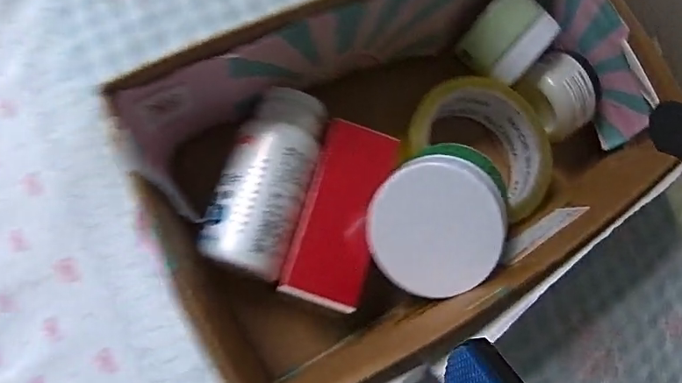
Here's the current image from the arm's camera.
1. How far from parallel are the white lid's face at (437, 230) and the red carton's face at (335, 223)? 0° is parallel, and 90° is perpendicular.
44 deg
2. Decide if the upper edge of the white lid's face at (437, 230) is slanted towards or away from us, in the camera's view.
Towards
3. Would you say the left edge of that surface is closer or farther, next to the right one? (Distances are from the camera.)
Farther
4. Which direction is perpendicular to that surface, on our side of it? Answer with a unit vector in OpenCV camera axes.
x=-0.35, y=0.21, z=-0.91
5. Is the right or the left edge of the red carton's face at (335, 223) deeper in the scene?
Right
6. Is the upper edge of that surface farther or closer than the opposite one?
Farther
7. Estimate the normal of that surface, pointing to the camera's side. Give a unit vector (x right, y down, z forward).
x=0.21, y=-0.28, z=-0.94
